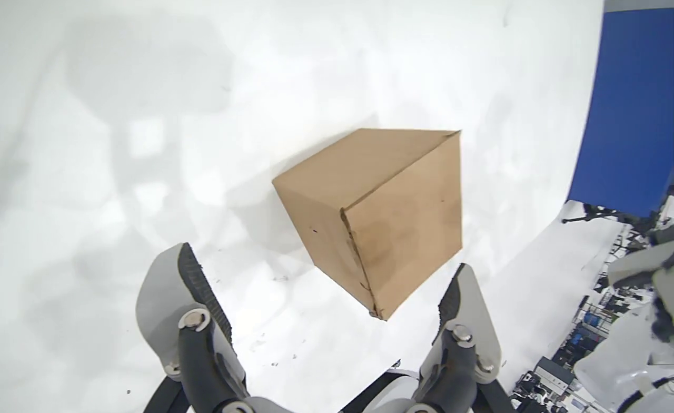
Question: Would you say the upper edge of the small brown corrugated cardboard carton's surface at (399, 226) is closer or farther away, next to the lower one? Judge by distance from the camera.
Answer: Closer.

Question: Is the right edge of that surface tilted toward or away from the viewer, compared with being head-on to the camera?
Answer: Away.

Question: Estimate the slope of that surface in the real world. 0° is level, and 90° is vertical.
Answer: 1 degree.

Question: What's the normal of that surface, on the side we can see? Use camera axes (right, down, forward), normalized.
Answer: x=0.56, y=0.22, z=-0.80

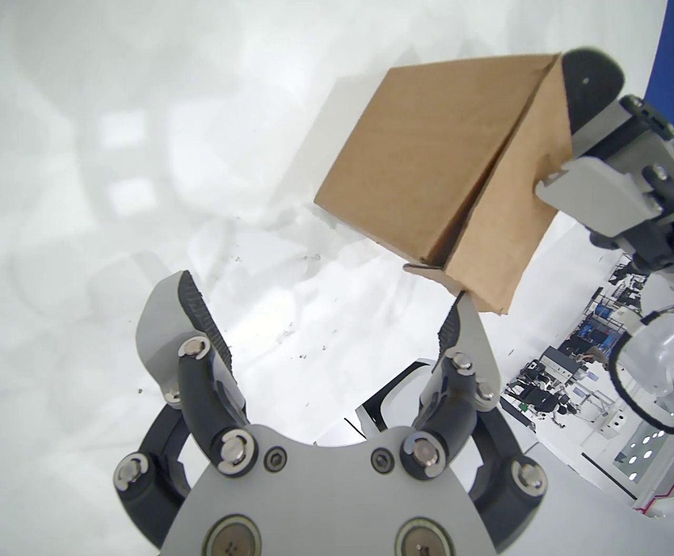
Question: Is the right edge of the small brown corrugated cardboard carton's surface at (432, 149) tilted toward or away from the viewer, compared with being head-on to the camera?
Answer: Toward.

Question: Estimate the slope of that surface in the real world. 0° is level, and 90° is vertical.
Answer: 87 degrees.

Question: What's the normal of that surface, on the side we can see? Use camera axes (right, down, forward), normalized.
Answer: x=-0.64, y=-0.24, z=-0.73

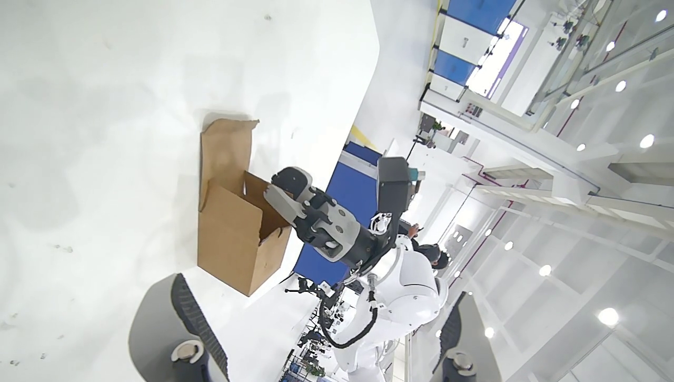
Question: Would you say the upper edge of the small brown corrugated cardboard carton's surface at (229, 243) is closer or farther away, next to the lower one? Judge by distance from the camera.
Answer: Closer.

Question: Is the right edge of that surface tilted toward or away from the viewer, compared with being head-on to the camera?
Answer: Toward.

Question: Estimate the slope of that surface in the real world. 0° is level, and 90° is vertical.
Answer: 84 degrees.

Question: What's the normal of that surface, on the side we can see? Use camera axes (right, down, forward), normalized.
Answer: x=-0.22, y=0.20, z=-0.95

